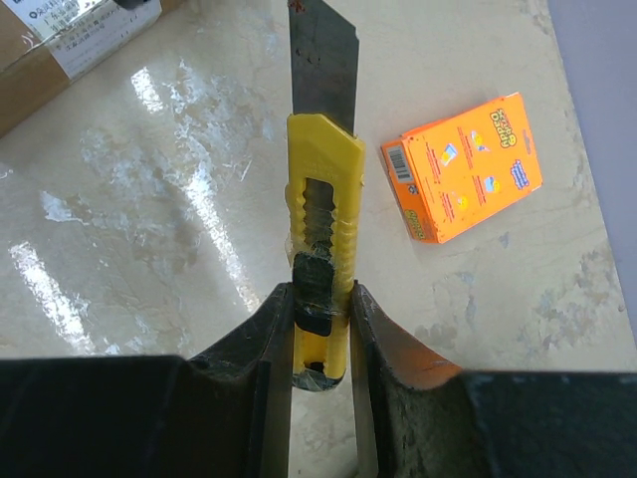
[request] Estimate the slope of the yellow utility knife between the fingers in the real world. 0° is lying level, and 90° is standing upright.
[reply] 28°
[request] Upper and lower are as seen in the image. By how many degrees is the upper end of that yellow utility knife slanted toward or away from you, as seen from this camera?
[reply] Toward by 36°
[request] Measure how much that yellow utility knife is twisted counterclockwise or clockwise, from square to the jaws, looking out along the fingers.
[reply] CW by 1°
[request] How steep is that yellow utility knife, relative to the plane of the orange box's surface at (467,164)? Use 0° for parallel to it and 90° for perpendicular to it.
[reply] 28°
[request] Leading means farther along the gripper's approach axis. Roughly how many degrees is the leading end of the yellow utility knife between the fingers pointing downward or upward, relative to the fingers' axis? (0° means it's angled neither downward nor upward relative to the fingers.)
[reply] Up by 74°
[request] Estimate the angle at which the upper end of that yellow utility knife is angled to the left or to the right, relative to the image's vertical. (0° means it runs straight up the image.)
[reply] 0°
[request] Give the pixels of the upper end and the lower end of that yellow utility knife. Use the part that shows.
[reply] (325,0) and (323,390)
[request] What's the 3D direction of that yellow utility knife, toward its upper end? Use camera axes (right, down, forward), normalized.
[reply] x=0.00, y=-0.84, z=-0.55
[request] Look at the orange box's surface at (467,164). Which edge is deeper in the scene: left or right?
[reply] Right
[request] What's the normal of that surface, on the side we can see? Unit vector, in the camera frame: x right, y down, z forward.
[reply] x=0.39, y=0.04, z=-0.92
